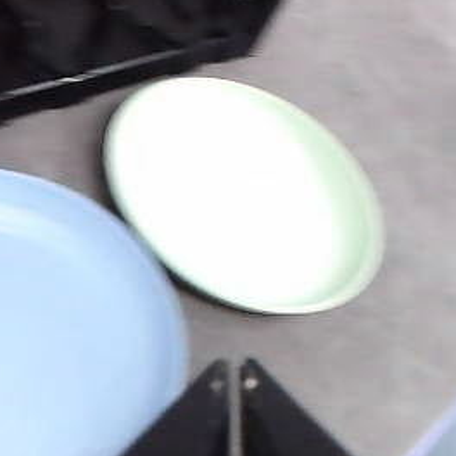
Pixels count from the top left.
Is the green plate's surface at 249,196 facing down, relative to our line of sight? No
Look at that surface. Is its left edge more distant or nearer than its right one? Nearer
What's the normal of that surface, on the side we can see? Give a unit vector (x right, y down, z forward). (0.41, -0.57, -0.71)
